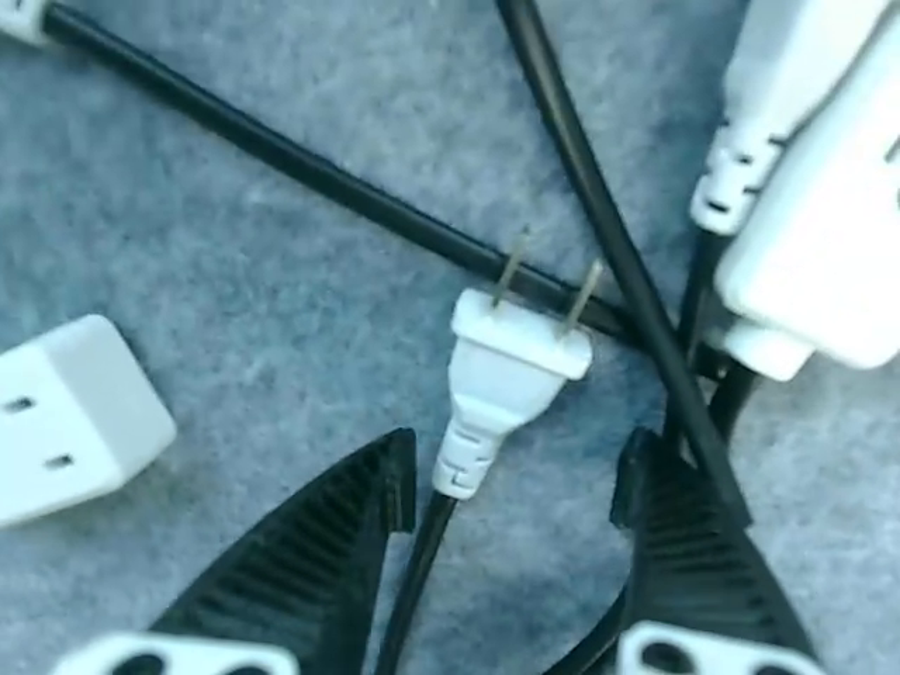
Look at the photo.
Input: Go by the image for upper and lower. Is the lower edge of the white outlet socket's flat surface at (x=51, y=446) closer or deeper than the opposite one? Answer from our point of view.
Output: Deeper
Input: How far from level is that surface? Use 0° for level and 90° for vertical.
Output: 2 degrees
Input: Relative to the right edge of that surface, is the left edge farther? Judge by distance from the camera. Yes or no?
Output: Yes
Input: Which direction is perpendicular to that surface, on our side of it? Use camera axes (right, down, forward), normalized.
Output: [-0.09, 0.32, -0.94]
